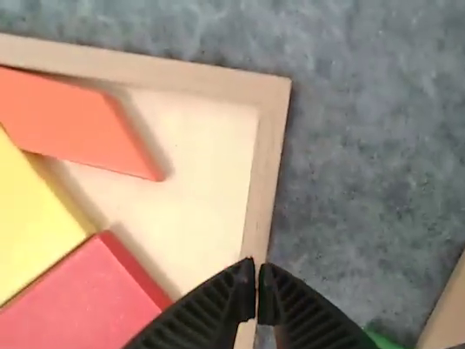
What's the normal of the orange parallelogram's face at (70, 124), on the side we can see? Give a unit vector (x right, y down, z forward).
(-0.11, 0.05, -0.99)
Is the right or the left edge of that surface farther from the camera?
Left.
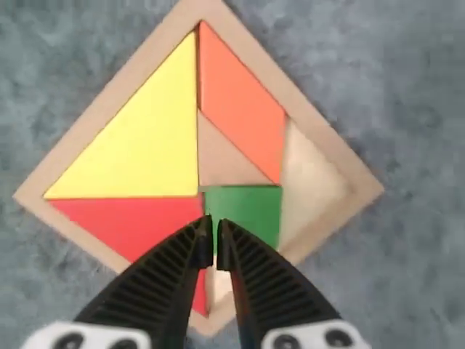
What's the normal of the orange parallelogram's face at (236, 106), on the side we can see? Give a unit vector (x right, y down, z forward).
(0.13, 0.25, -0.96)
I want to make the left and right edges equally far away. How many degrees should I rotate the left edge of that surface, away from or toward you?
Turn it away from me by 8°.
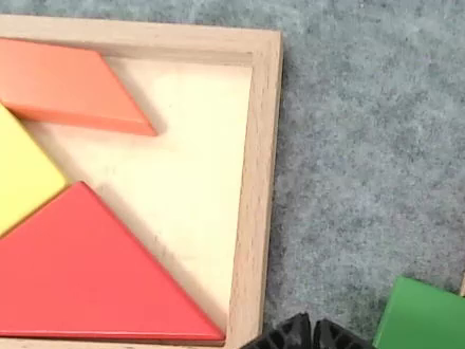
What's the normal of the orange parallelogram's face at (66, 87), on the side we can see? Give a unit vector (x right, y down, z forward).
(-0.16, -0.40, -0.90)
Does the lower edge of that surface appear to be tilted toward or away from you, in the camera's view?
Toward.
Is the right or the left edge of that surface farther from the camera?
Left.
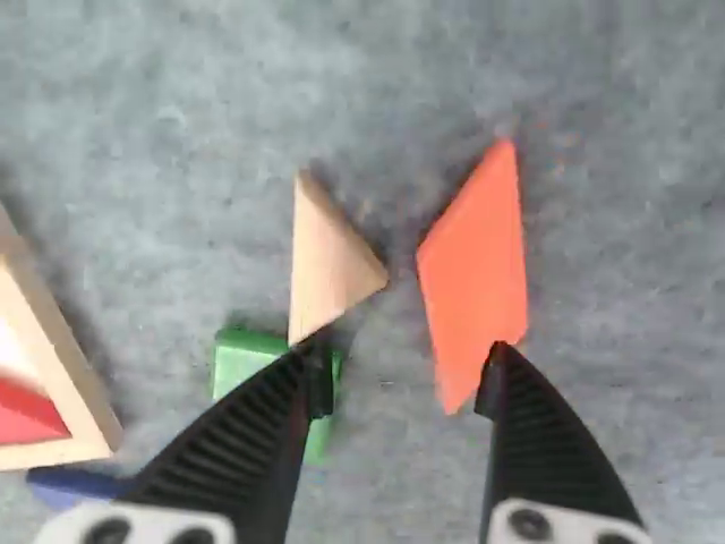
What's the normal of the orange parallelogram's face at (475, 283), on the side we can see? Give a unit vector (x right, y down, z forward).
(0.12, 0.47, -0.88)
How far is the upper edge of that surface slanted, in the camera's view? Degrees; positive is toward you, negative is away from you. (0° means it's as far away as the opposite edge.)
31
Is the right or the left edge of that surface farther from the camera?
Right.
